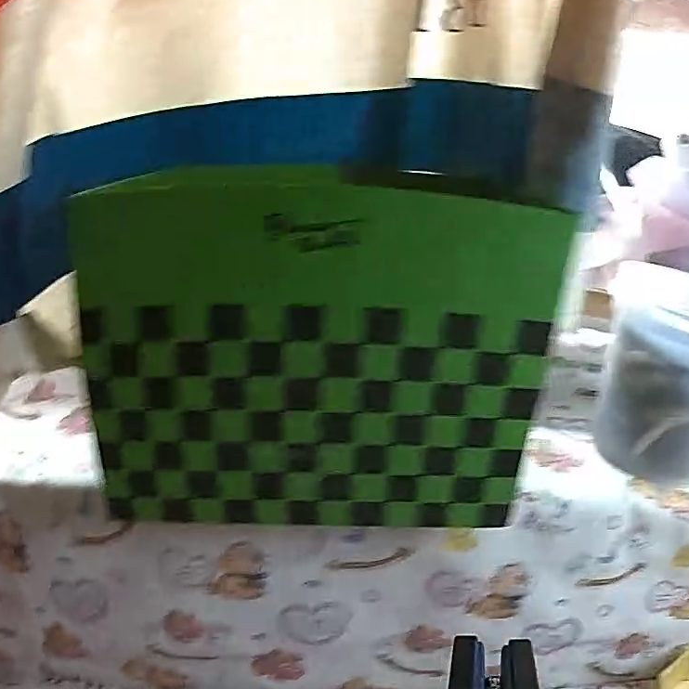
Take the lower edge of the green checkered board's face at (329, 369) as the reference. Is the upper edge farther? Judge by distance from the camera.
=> No.
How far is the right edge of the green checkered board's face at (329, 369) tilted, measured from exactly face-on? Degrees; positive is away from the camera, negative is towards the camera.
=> -2
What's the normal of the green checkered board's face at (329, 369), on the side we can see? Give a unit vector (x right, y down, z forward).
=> [-0.01, 0.36, -0.93]
